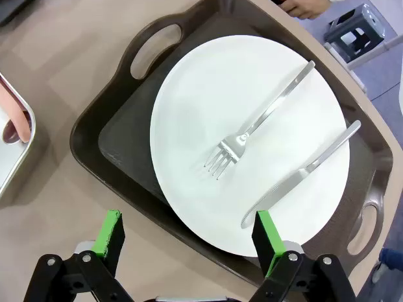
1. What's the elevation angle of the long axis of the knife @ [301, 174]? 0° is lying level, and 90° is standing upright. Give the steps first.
Ends: right [360, 122]; left [237, 222]
Axis, left to right (right, down, forward): (0.84, -0.53, 0.15)
Up: (0.22, -0.11, -0.97)
Result: 6°.
